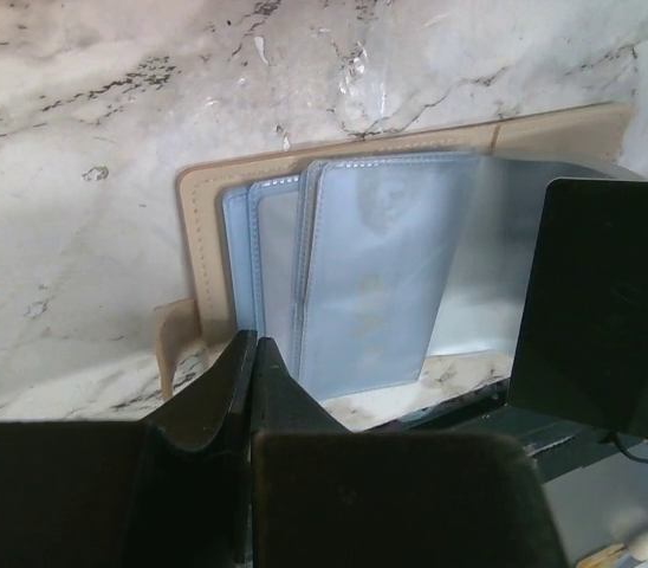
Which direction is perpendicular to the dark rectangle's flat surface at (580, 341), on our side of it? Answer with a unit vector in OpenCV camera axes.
(-0.45, 0.42, -0.79)

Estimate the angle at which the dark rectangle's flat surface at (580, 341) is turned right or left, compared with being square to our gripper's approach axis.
34 degrees left

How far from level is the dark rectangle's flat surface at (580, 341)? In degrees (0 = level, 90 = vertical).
53 degrees

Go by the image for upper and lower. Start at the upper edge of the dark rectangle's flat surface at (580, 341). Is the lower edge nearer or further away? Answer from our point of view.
Further away

